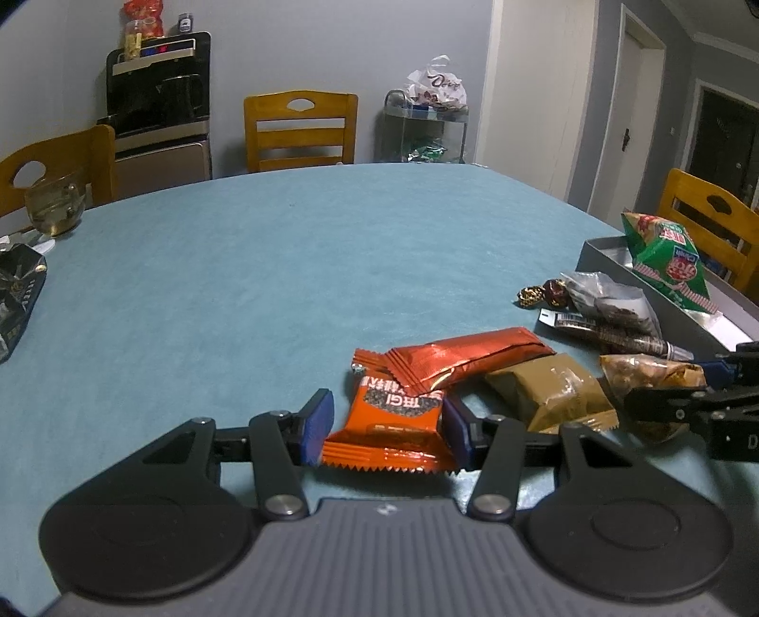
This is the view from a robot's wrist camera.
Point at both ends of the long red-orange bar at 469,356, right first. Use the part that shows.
550,334 and 387,377
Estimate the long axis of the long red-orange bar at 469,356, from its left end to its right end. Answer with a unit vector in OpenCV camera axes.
x=0.89, y=-0.12, z=0.44
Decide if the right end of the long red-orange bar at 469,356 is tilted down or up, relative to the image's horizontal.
up
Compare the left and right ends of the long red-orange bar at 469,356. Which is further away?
right
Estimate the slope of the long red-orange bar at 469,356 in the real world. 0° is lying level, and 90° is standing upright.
5 degrees
